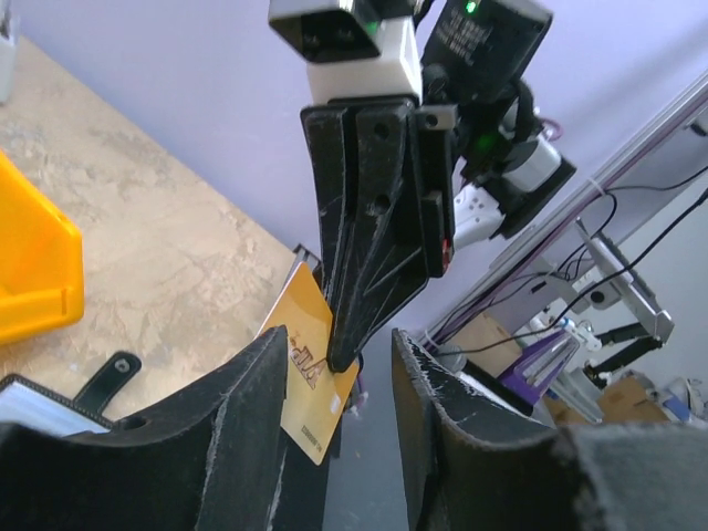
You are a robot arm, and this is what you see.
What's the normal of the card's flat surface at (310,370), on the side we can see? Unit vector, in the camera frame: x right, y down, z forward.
x=0.89, y=0.07, z=-0.45

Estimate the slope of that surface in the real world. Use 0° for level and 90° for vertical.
48°

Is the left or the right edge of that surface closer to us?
left

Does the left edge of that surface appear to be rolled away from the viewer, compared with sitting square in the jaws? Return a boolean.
false

